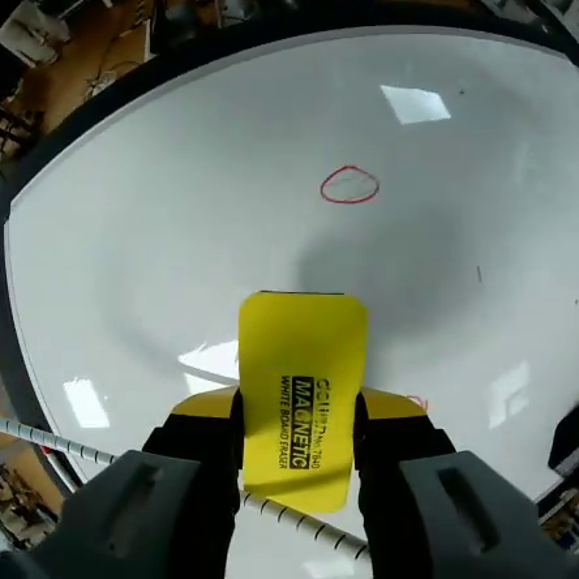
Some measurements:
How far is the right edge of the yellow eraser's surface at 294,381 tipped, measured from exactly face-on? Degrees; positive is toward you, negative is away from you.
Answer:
2
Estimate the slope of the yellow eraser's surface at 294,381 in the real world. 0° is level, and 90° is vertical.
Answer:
4°.
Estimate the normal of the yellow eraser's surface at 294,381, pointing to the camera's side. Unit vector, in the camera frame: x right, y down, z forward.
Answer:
x=-0.04, y=-0.04, z=-1.00
